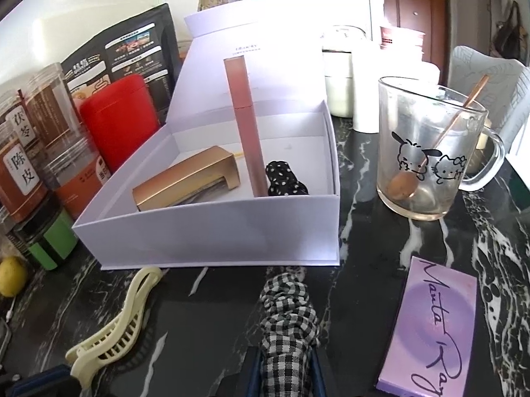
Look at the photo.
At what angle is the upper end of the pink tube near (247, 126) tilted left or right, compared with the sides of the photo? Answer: Left by 11 deg.
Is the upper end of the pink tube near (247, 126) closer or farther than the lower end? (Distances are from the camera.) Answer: Closer.
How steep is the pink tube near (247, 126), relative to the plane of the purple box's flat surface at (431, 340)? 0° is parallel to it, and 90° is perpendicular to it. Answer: 88 deg.
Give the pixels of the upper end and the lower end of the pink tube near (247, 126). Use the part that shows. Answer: (233, 57) and (261, 196)
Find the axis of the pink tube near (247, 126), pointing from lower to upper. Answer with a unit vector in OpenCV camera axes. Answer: (-0.16, -0.80, -0.57)
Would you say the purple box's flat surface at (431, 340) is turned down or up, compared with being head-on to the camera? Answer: Up.
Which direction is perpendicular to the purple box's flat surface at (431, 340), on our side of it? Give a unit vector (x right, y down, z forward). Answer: (-0.18, -0.80, -0.57)
